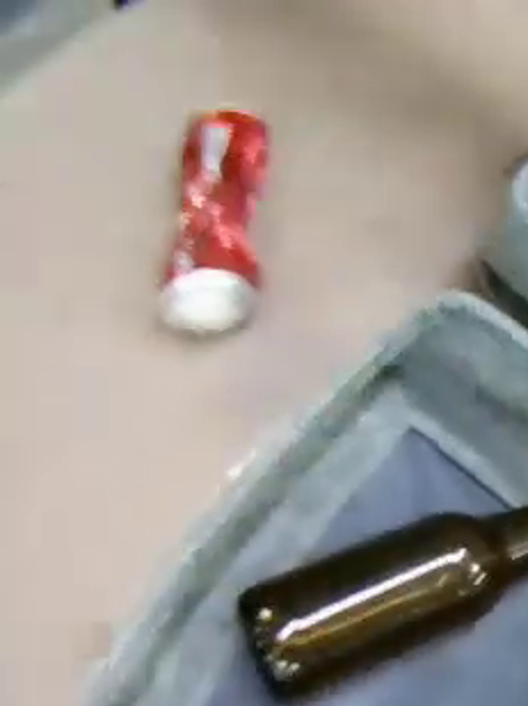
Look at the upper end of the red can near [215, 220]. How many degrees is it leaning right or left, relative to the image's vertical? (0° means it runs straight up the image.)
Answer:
6° right.
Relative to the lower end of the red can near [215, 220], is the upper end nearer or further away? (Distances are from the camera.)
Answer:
Further away.
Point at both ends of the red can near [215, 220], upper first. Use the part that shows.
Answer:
[230, 110] and [207, 332]
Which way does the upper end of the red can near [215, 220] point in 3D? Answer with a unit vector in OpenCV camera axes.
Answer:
x=-0.02, y=-0.87, z=0.49
